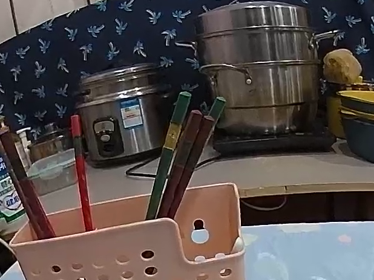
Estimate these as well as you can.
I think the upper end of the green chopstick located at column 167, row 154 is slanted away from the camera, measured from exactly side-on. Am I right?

no

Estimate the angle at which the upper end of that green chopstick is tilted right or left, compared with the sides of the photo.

right by 15 degrees

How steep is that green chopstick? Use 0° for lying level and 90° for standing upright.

65 degrees

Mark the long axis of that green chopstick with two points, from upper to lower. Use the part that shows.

column 185, row 90 and column 150, row 220

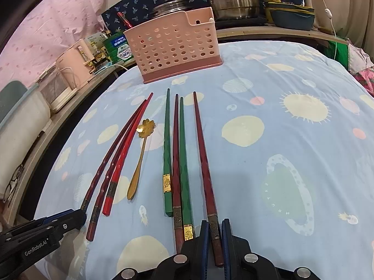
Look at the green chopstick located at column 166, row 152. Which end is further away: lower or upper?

upper

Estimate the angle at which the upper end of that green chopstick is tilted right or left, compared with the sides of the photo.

0 degrees

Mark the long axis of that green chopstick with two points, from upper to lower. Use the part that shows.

column 169, row 88 and column 169, row 216

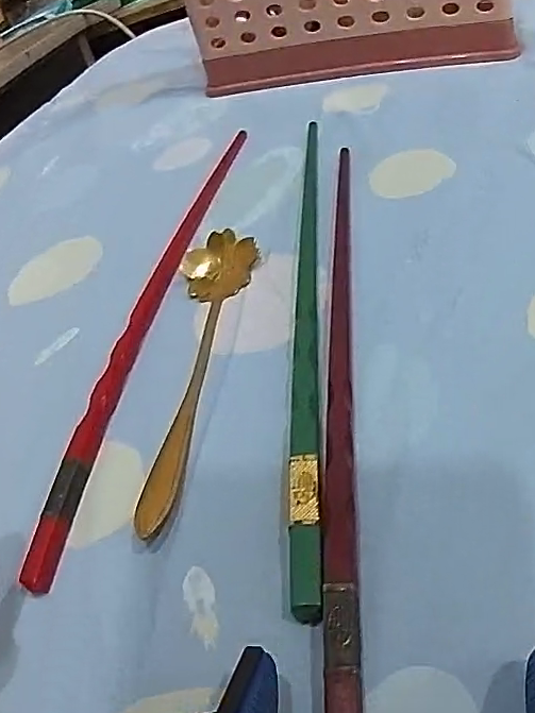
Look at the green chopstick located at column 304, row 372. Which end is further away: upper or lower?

upper

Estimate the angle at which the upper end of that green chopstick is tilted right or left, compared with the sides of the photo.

right by 1 degree

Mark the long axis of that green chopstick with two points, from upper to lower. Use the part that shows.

column 313, row 121 and column 305, row 625

